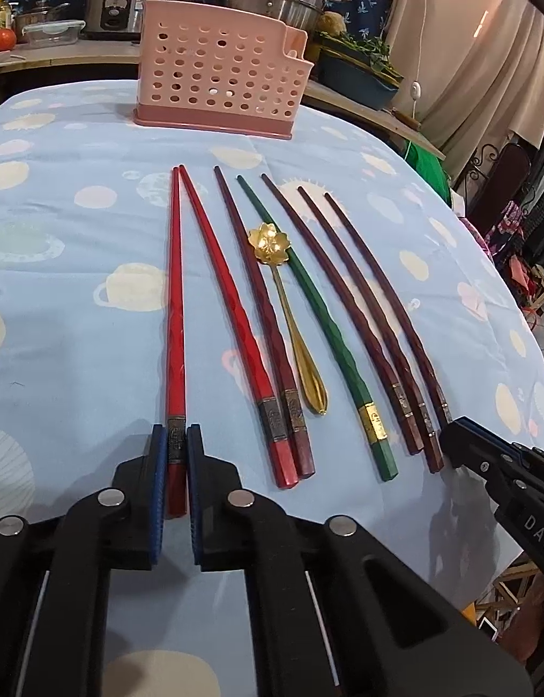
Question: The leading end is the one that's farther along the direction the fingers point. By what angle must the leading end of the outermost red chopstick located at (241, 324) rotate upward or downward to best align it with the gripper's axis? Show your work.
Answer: Ends: upper (180, 165); lower (290, 487)
Axis, lower to upper (right, down, forward): x=-0.31, y=-0.85, z=0.42
Fingers: x=-0.29, y=-0.27, z=0.92
Result: turn it down by 44°

